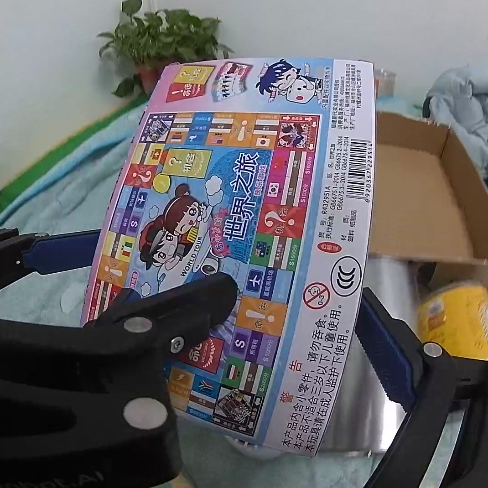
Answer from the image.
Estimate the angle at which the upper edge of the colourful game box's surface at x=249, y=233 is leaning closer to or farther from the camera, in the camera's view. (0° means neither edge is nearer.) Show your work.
Normal (right, down, forward): x=-0.29, y=-0.17, z=-0.94
Result: farther by 12 degrees
